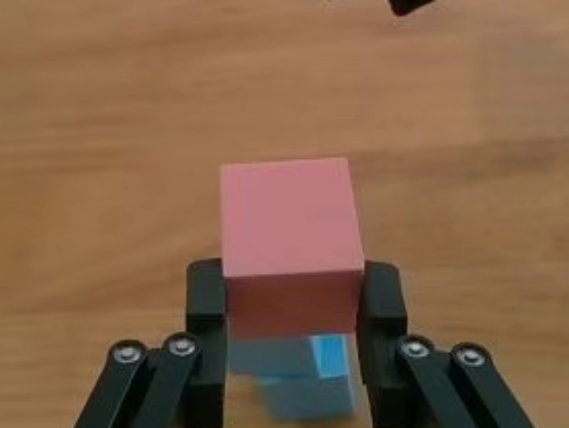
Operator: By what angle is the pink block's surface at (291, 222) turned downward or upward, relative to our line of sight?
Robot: 34° up
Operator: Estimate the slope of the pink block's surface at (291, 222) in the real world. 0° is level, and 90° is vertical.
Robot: 8°
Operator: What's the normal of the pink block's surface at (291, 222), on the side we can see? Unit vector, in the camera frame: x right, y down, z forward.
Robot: x=-0.01, y=-0.57, z=-0.82
